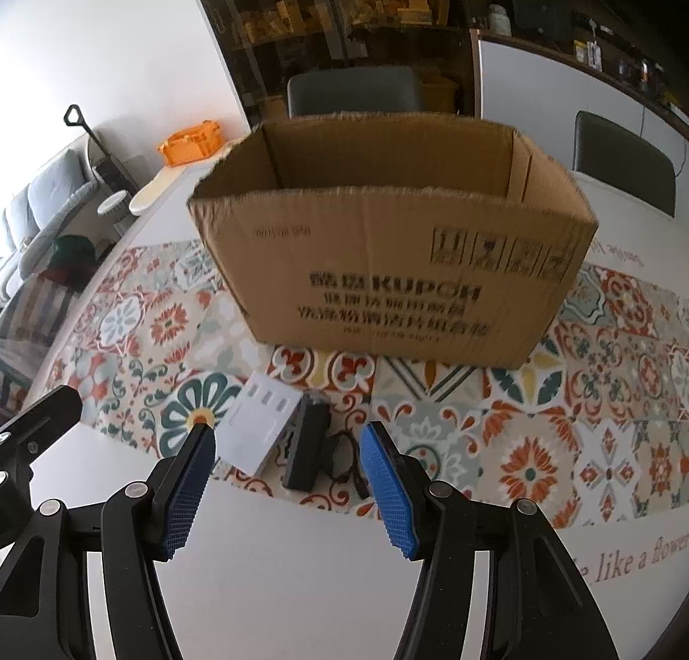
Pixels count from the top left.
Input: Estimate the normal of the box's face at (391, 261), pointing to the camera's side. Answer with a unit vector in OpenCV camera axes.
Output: [-0.17, 0.82, -0.55]
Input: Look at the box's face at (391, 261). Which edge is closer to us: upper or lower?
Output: upper
